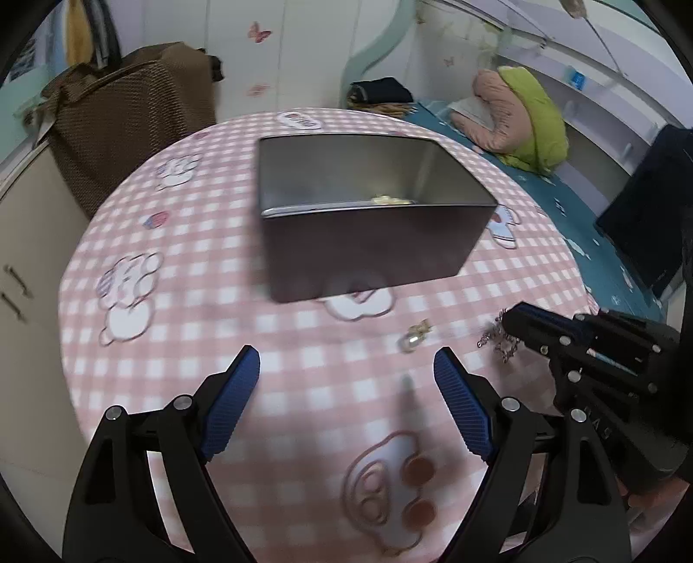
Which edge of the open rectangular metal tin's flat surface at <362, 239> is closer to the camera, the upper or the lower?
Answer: upper
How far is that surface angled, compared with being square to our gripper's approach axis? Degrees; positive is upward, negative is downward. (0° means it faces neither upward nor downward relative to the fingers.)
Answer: -38
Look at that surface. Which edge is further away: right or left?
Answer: right
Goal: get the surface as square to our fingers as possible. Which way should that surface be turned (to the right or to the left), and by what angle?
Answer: turn it left by 18°
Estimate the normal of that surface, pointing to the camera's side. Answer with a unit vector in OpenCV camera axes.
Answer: [0.25, 0.78, -0.57]
